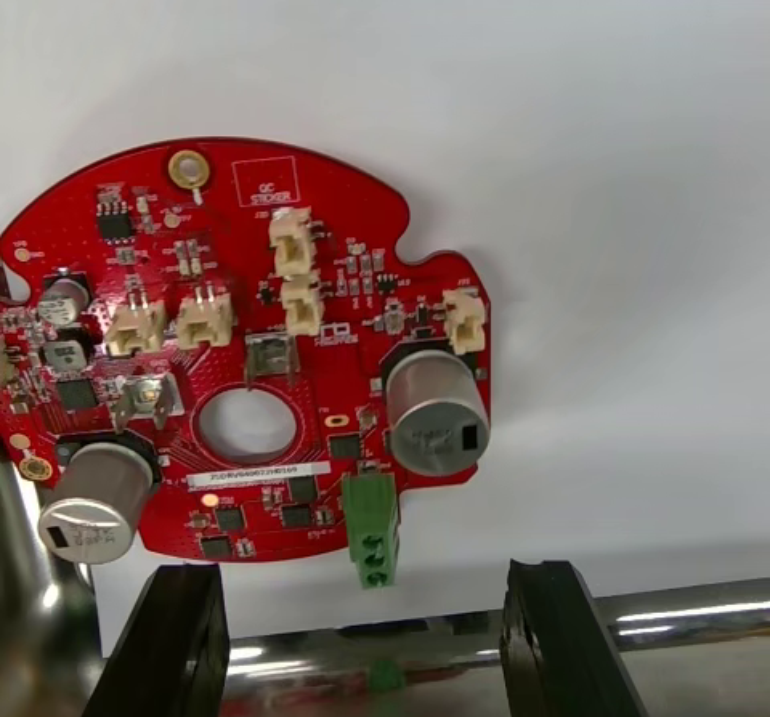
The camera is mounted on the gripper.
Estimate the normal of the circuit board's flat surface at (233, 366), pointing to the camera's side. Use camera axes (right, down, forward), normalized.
(0.09, 0.54, -0.84)
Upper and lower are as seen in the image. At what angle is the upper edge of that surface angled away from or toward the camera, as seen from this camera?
Toward by 33 degrees.
